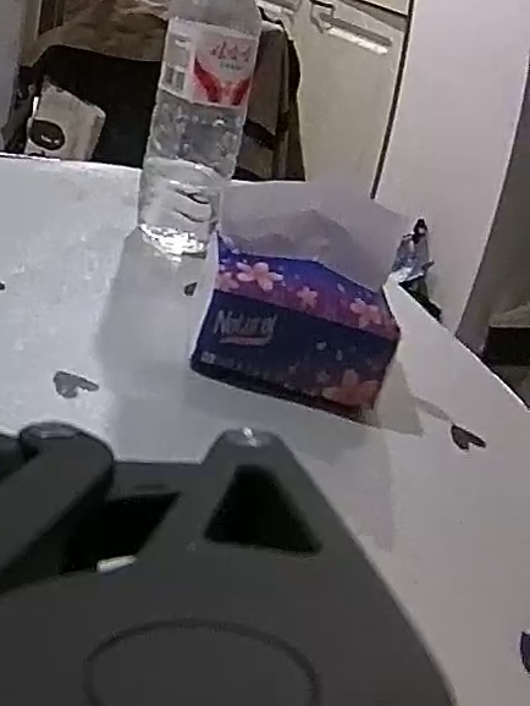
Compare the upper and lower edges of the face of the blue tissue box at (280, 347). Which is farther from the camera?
The lower edge
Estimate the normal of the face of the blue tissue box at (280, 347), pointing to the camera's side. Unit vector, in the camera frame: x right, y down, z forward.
x=0.04, y=0.42, z=-0.91
